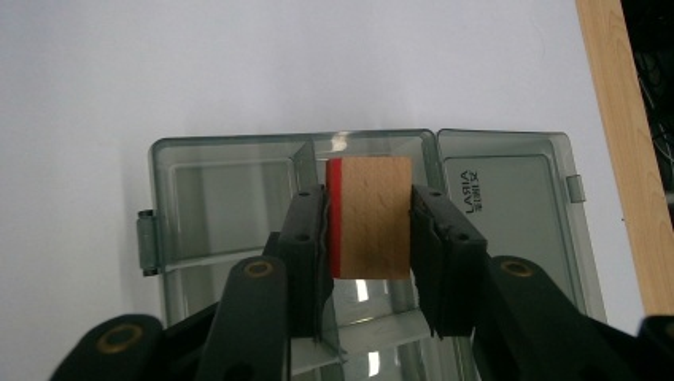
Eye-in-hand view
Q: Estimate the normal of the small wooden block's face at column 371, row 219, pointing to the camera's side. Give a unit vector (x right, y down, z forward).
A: (0.04, 0.00, -1.00)
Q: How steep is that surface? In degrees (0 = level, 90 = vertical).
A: 19°.
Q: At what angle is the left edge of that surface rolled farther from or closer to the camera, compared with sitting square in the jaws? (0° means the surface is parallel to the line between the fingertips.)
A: Closer by 2°.
